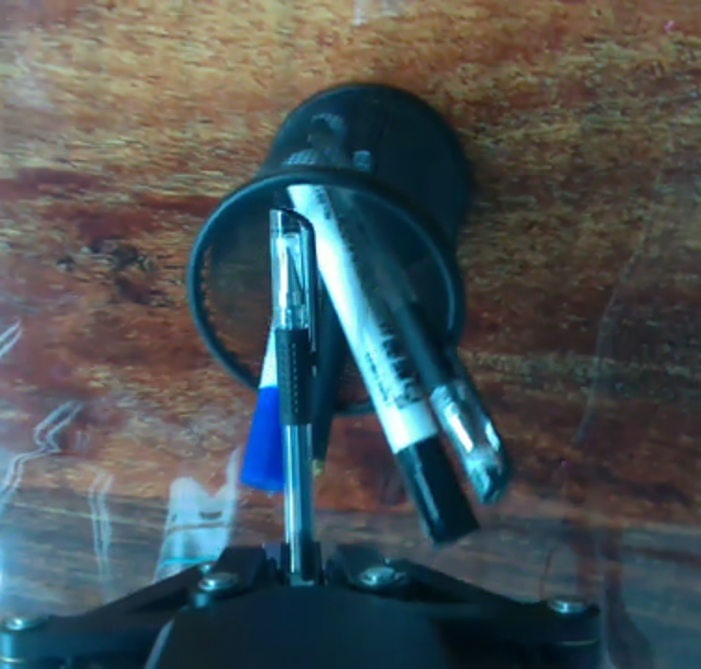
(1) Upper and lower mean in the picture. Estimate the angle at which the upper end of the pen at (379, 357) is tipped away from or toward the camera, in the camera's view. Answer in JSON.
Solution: {"direction": "away", "degrees": 15}
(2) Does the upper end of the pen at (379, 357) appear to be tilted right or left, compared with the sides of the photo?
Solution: left
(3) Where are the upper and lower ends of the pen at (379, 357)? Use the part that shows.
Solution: (303, 181) and (458, 539)
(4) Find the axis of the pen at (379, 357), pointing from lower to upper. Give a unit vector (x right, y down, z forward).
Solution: (-0.38, -0.88, 0.28)
